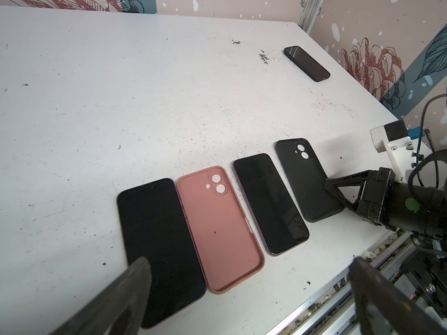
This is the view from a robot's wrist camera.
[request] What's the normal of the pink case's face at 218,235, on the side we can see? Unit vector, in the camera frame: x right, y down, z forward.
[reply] [0.14, -0.54, -0.83]
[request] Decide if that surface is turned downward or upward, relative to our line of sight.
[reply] Upward
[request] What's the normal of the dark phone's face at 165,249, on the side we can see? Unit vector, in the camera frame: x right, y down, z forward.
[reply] [0.16, -0.52, -0.84]
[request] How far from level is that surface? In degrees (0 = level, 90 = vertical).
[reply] 2 degrees
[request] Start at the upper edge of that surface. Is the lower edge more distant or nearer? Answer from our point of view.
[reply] Nearer
